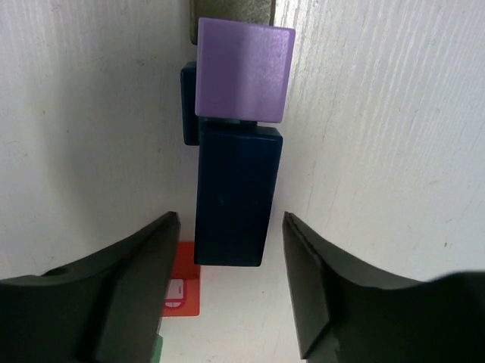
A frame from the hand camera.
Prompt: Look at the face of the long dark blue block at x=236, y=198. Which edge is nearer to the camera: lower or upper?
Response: the upper edge

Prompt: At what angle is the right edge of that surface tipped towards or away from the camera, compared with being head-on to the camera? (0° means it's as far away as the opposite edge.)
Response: 3° away from the camera

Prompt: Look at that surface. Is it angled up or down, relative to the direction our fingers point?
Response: up

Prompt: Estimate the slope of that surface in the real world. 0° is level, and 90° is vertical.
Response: 1°

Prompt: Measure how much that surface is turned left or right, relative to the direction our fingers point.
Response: 5° right

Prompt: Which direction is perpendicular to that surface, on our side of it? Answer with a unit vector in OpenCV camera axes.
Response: x=0.07, y=0.42, z=-0.90

